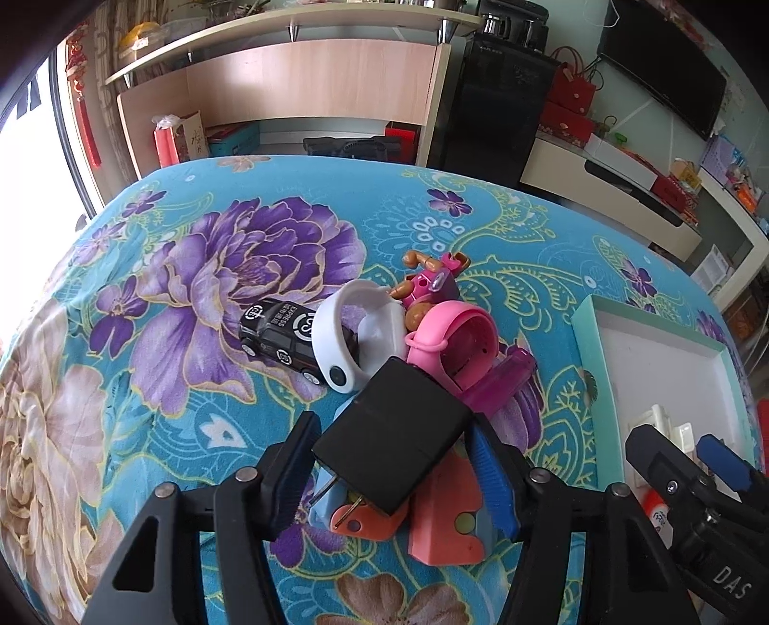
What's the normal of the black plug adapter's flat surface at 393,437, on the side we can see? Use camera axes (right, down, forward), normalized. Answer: (0.02, -0.62, -0.79)
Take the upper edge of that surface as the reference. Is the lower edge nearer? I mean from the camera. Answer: Yes.
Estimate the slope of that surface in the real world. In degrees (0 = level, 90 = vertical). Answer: 5°.
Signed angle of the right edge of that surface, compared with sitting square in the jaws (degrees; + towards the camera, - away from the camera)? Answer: -1
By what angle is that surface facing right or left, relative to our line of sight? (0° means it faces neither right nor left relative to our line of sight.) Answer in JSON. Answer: {"direction": "right", "degrees": 3}
